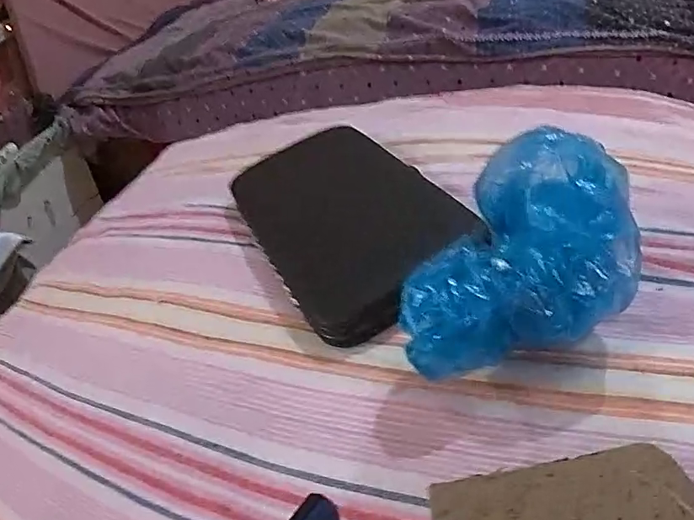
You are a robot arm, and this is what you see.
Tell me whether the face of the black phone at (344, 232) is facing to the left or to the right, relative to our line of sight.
To the left.

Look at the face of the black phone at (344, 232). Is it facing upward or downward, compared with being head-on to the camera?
Upward.

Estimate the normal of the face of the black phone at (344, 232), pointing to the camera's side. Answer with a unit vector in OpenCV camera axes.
x=-0.31, y=-0.70, z=-0.64

